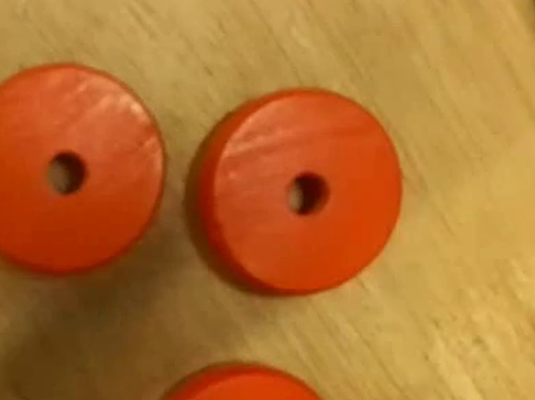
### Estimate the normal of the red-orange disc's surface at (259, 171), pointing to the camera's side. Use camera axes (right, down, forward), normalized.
(0.30, -0.03, -0.95)

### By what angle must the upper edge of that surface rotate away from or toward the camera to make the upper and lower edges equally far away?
turn it toward the camera by 3°

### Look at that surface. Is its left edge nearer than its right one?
yep

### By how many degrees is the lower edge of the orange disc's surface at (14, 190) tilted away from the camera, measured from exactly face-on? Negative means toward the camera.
-1

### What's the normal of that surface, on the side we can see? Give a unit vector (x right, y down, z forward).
(0.29, -0.01, -0.96)

